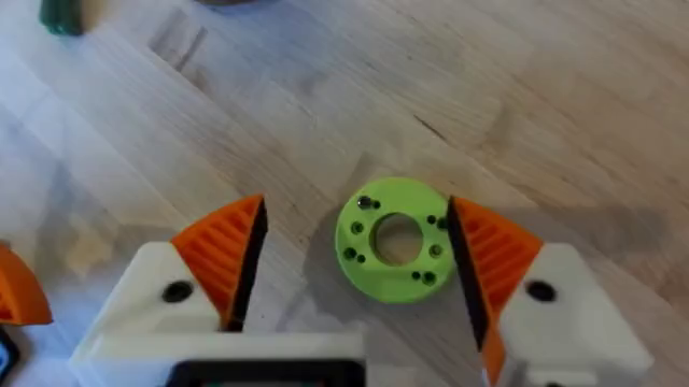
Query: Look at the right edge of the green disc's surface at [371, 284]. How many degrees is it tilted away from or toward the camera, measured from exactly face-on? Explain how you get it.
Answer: Normal (right, down, forward): [-0.23, -0.10, -0.97]
Result: toward the camera by 9°
